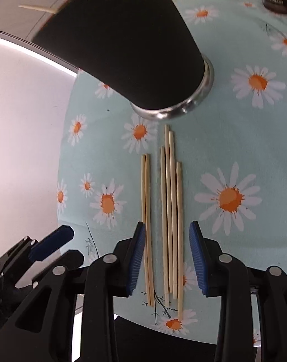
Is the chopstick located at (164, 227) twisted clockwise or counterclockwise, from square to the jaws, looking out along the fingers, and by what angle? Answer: 2 degrees counterclockwise
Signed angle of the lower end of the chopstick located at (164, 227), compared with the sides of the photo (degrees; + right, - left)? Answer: 2
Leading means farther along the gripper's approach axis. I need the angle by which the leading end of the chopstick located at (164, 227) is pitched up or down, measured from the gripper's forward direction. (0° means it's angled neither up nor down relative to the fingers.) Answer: 71 degrees up
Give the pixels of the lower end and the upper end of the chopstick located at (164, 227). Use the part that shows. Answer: (167, 307) and (162, 146)
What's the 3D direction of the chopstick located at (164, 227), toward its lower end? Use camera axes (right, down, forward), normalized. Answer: x=0.02, y=0.99, z=-0.10
